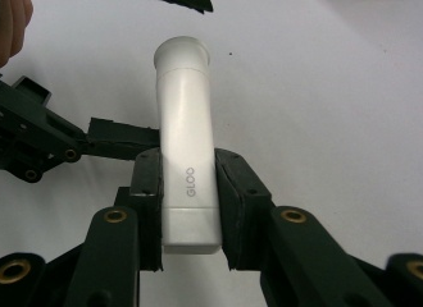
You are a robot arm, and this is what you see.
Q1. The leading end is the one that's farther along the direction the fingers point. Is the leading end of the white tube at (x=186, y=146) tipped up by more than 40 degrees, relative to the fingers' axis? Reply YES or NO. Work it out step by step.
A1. Ends: upper (x=179, y=37); lower (x=193, y=253)
Axis, lower to upper (right, down, forward): [-0.09, -0.93, 0.35]
Fingers: [-0.17, -0.31, 0.94]
Result: YES

